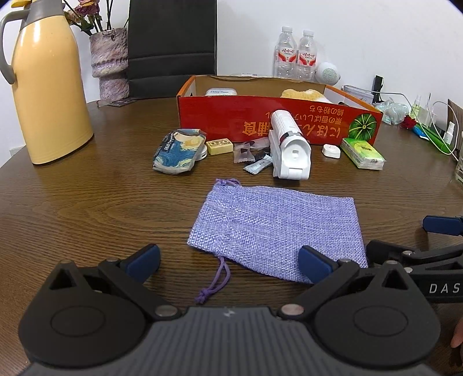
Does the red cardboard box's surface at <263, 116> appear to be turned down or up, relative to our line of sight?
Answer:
Down.
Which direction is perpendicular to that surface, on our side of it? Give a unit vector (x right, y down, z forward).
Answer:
[0.05, 0.63, -0.77]
